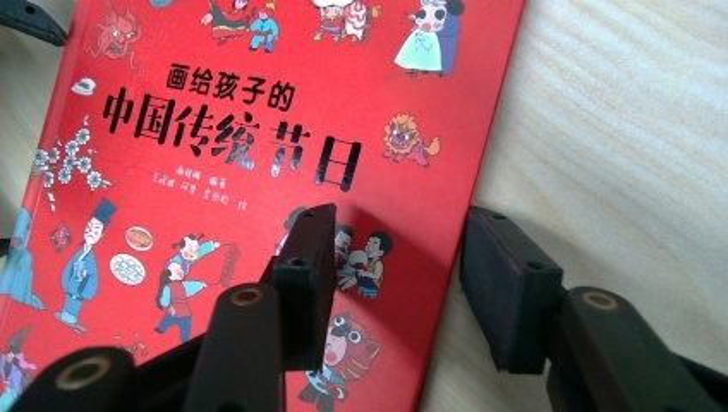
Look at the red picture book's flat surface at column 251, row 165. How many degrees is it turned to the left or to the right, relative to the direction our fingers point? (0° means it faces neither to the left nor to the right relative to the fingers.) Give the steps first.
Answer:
Normal (right, down, forward): x=-0.26, y=-0.07, z=-0.96
Fingers: x=-0.01, y=-0.31, z=0.95
Result: 17° left
